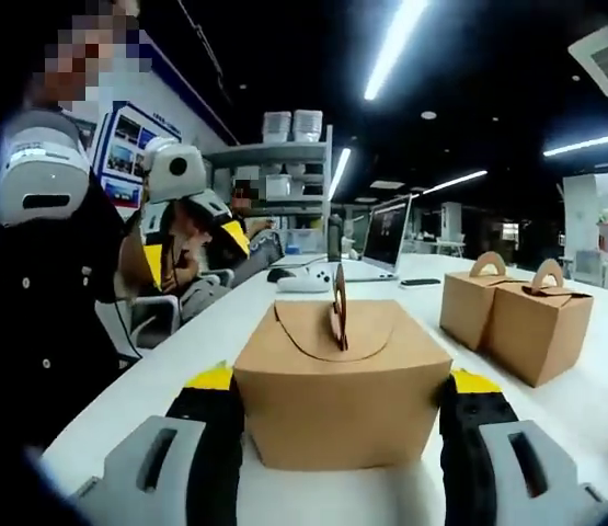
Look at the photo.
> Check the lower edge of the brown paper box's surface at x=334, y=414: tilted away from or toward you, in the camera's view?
Away from me
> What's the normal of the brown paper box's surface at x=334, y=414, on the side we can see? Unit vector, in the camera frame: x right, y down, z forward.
[-0.08, 0.12, -0.99]
